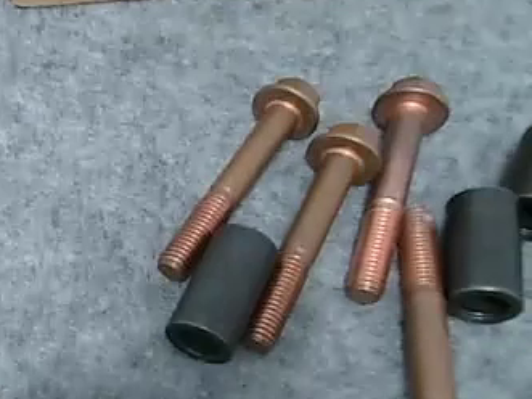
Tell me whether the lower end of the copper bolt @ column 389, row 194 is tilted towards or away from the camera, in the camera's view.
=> towards
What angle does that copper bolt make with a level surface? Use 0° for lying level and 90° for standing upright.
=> 4°
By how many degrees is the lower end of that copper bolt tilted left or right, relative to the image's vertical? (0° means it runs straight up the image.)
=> 14° left
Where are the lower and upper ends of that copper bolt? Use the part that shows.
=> column 361, row 303 and column 417, row 77
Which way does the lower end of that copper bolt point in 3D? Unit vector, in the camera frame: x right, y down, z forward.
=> x=-0.23, y=0.78, z=-0.58
